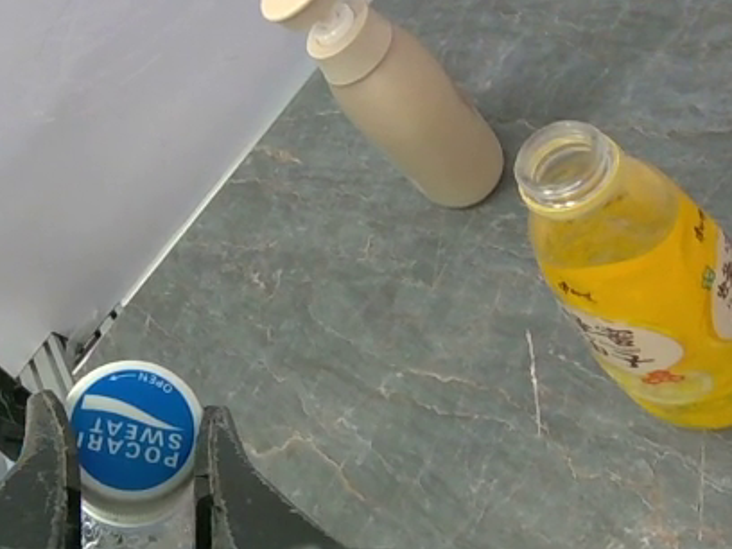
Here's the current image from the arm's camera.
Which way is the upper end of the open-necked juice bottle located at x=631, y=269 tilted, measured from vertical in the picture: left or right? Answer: left
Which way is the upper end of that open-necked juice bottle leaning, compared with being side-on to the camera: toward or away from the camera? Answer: toward
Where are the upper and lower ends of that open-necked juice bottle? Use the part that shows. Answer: x=560, y=119 and x=708, y=430
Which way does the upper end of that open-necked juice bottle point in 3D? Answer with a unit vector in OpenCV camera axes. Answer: (-0.47, -0.58, -0.66)
